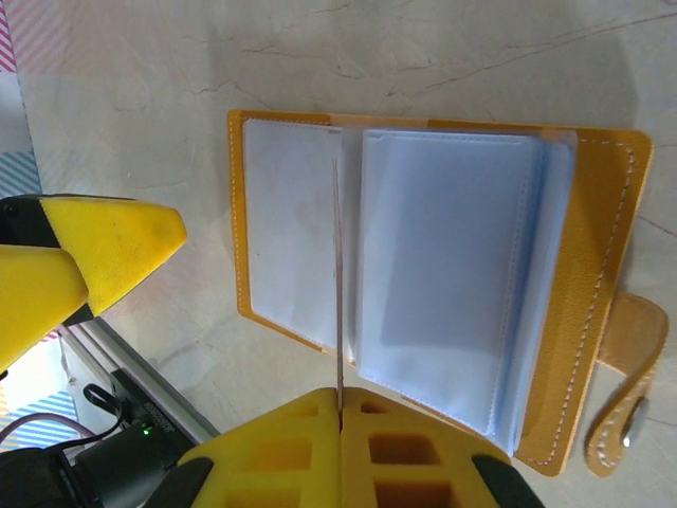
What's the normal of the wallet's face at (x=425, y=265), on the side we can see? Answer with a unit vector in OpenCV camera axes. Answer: [-0.68, 0.22, -0.70]
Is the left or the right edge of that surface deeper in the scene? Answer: the left edge
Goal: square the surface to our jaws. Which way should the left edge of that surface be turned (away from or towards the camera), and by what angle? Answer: turn it towards the camera by 43°
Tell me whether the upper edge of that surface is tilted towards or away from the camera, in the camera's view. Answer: towards the camera
